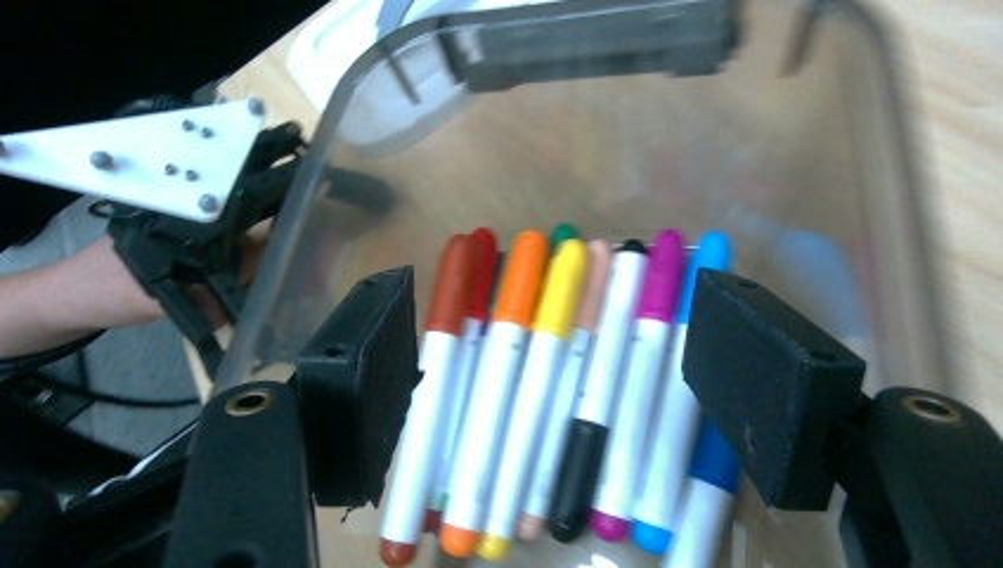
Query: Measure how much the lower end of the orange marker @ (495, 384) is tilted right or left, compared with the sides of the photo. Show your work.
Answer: Ends: lower (452, 555); upper (533, 231)
Result: 14° left
